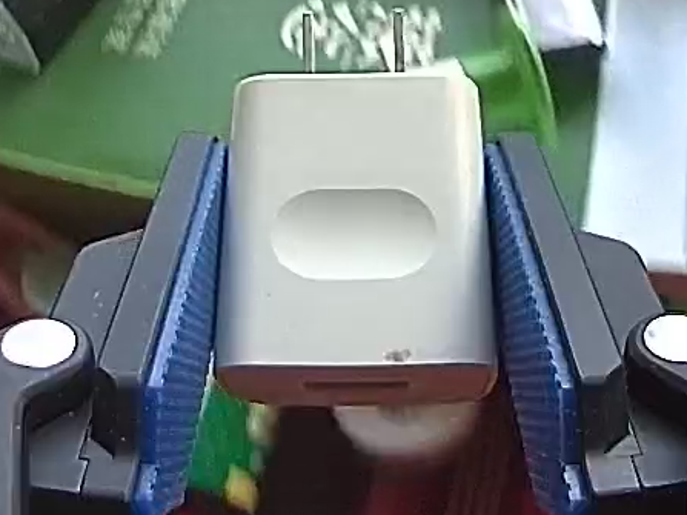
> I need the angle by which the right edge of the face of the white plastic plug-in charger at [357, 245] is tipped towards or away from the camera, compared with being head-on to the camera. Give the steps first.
Normal (right, down, forward): (-0.05, -0.30, -0.95)
Result: 2 degrees towards
